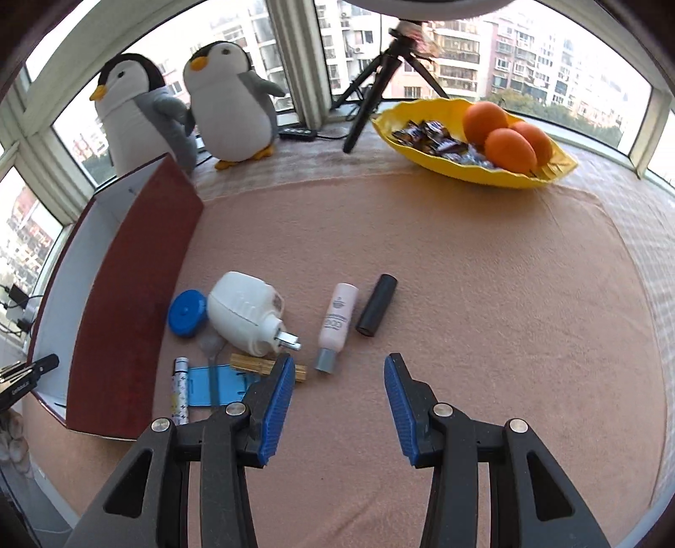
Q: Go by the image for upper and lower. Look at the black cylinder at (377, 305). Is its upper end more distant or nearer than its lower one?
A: More distant
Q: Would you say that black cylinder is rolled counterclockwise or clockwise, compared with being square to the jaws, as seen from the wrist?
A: Clockwise
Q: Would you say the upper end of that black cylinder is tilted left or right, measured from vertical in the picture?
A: Right
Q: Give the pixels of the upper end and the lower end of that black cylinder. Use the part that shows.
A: (390, 275) and (363, 335)
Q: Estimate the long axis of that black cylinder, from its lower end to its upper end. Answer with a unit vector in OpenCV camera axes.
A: [0.45, -0.79, 0.43]
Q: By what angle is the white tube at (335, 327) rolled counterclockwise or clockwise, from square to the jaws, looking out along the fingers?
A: 17° clockwise
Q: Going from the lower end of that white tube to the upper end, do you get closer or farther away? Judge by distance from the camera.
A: Farther away
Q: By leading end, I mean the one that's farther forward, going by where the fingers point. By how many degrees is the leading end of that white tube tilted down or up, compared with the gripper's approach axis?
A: 55° up
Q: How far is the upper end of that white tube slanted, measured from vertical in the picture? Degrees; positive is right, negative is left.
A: 15
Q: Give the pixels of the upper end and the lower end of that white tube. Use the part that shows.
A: (347, 283) and (323, 371)
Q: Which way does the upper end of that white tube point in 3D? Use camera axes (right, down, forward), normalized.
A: [0.25, -0.88, 0.39]
